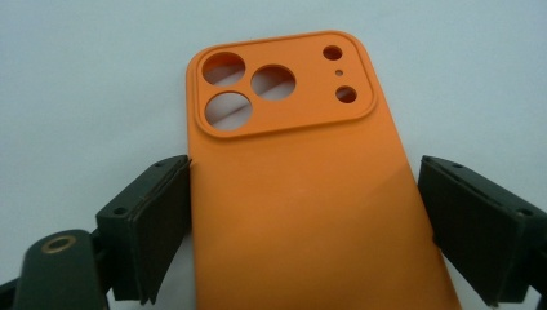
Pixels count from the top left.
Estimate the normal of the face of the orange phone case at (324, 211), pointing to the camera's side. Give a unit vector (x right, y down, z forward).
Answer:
(0.03, -0.25, -0.97)
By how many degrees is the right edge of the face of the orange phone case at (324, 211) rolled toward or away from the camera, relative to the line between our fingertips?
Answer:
away from the camera by 2 deg
